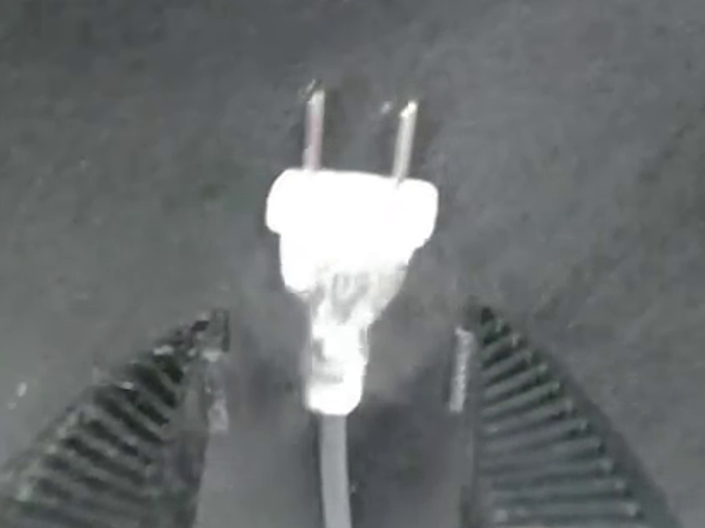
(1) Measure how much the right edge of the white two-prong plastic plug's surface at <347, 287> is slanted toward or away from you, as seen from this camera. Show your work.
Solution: Normal (right, down, forward): x=0.10, y=0.47, z=-0.88
Result: 6° away
